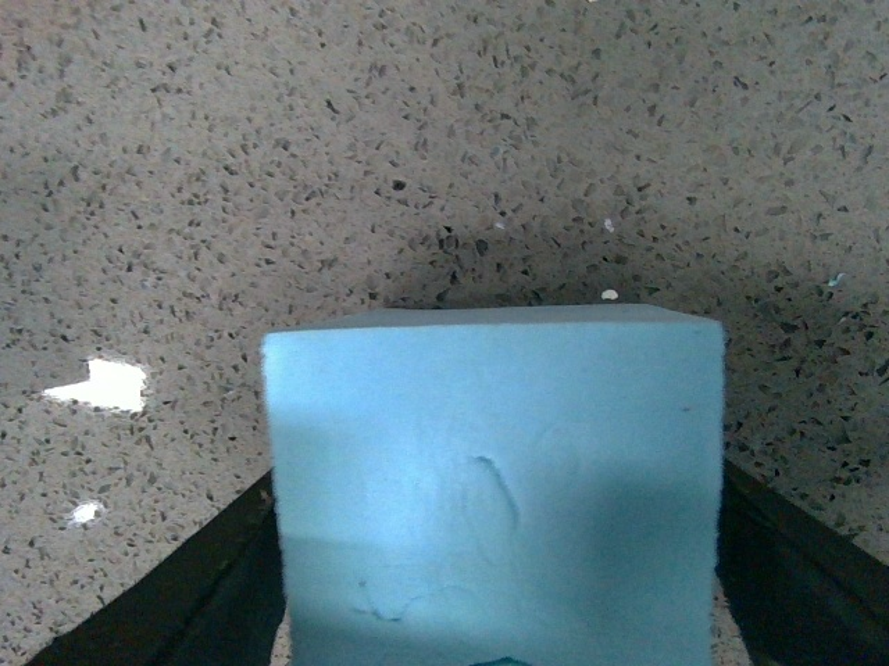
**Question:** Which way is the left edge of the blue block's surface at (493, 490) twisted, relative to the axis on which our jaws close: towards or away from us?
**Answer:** Away

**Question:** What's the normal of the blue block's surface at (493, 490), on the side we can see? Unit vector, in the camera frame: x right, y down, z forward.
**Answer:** (-0.15, 0.06, -0.99)

